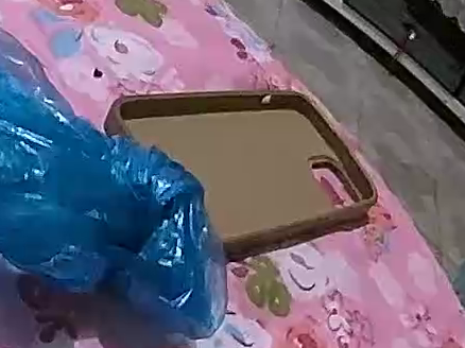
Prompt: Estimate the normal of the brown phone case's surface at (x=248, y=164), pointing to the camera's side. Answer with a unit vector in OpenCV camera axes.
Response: [0.53, -0.67, -0.52]

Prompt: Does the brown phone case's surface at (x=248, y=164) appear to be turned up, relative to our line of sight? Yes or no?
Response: Yes

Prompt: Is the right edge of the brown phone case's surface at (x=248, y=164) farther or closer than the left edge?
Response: Farther

